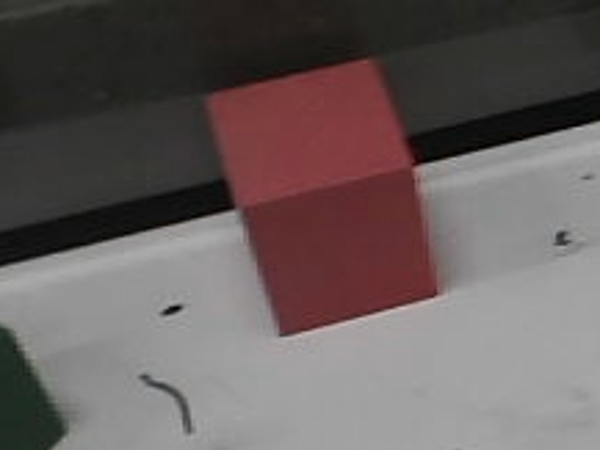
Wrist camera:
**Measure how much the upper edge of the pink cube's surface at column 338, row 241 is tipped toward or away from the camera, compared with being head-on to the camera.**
Toward the camera by 41 deg

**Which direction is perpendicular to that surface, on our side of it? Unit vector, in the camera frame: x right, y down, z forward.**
x=0.19, y=0.64, z=-0.75

